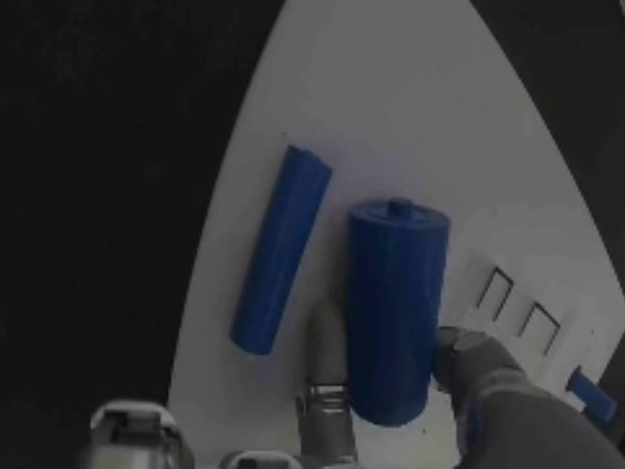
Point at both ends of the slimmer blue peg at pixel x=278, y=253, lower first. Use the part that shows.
x=245, y=352 and x=315, y=155

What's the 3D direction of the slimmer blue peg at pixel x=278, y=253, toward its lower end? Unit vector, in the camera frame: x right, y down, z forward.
x=-0.43, y=0.90, z=0.06

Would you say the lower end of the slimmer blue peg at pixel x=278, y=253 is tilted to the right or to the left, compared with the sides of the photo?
Left.

